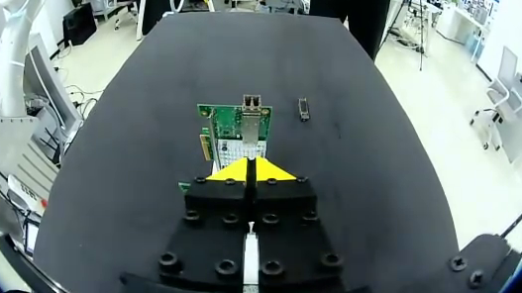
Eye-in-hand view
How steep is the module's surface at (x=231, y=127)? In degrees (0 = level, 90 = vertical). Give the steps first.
Normal (right, down, forward): x=-0.24, y=0.65, z=-0.72
Up: x=0.02, y=-0.55, z=-0.84
Result: 76 degrees
